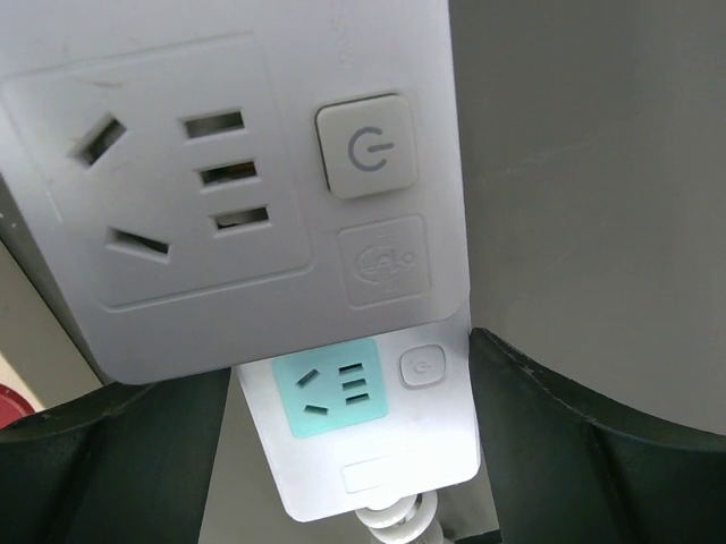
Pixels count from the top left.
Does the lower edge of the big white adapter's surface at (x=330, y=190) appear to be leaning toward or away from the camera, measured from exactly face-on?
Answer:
Away
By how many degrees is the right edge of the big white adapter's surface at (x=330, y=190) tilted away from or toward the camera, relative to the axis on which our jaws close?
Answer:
9 degrees away
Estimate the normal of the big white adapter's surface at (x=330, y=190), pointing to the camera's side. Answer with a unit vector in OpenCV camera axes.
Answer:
[0.16, 0.36, -0.92]
